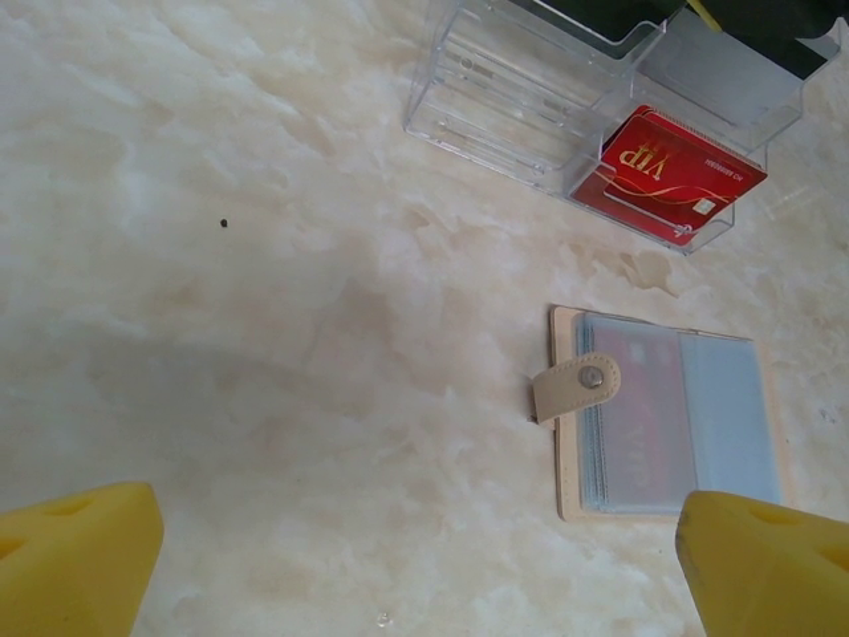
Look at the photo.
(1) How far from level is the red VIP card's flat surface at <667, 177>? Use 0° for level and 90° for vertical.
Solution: 66 deg
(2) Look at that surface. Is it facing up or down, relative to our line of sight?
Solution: down
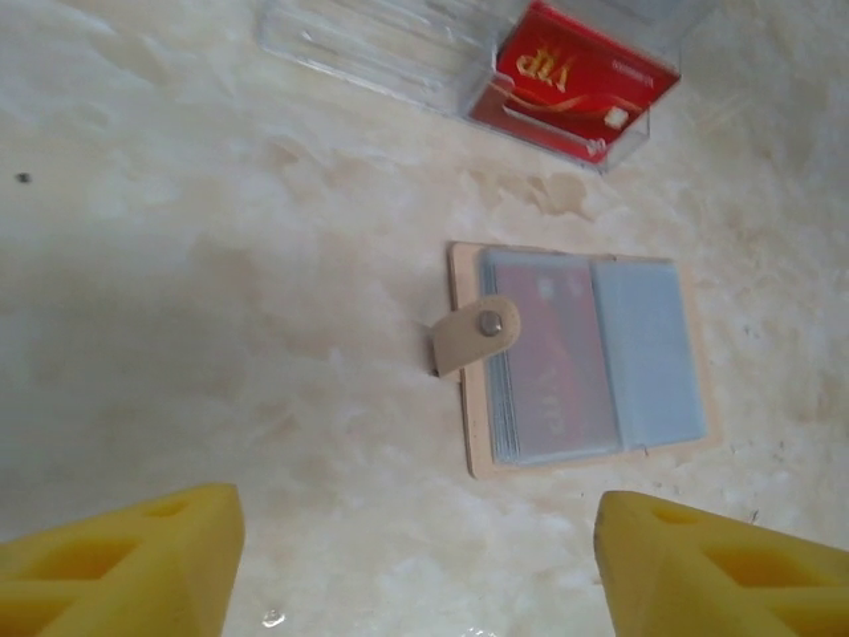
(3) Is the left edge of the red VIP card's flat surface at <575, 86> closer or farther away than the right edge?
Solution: closer
